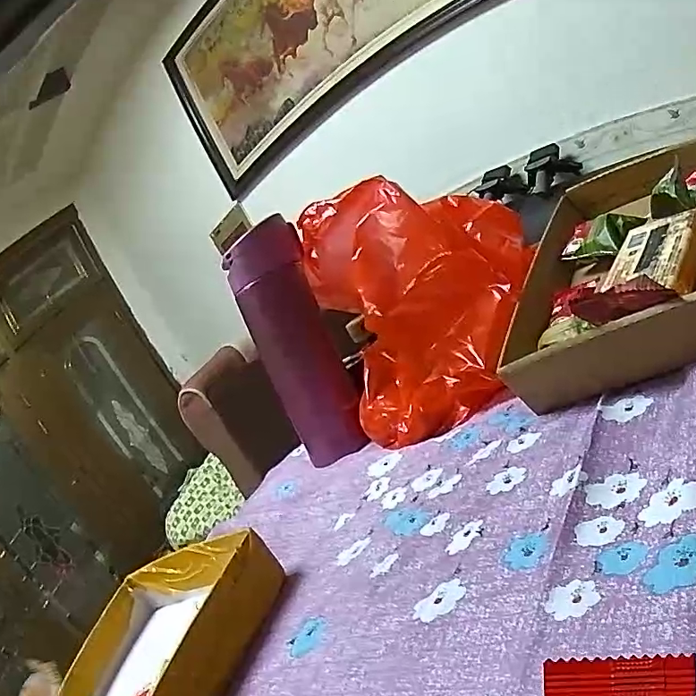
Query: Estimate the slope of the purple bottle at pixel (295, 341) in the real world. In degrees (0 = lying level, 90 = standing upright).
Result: 78 degrees
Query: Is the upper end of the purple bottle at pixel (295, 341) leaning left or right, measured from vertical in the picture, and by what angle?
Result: Left by 22 degrees
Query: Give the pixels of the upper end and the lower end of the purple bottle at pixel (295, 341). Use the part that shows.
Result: (251, 224) and (346, 457)
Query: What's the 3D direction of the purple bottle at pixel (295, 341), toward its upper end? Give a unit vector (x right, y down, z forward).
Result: (-0.40, -0.91, -0.03)
